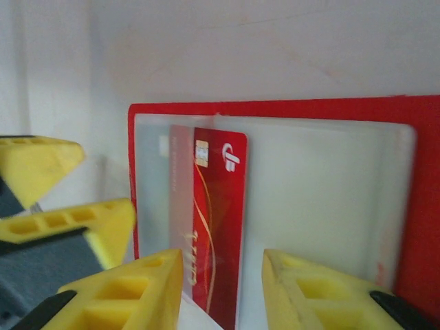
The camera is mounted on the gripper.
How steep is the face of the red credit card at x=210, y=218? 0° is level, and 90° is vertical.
1°.
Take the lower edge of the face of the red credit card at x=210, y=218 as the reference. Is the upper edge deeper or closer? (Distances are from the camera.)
Closer.
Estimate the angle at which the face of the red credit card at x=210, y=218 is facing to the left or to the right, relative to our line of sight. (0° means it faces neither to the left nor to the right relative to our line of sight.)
Left by 51°.
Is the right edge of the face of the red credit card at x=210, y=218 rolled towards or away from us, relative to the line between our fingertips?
Towards.
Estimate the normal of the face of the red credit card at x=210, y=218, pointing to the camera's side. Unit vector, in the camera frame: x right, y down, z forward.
[-0.74, 0.08, -0.67]
